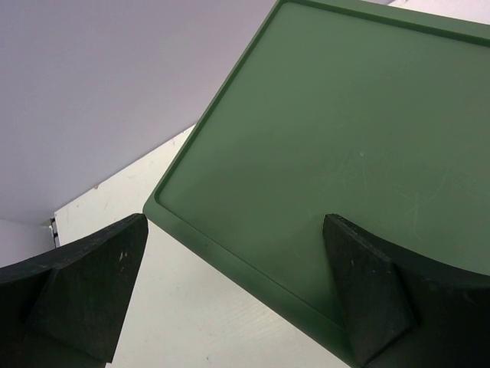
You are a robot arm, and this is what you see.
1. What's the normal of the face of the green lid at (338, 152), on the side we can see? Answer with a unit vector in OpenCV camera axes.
[-0.30, -0.31, -0.90]
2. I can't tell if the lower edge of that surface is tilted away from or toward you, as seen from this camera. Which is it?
toward
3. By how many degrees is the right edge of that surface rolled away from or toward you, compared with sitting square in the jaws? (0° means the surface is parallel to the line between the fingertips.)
toward by 17°
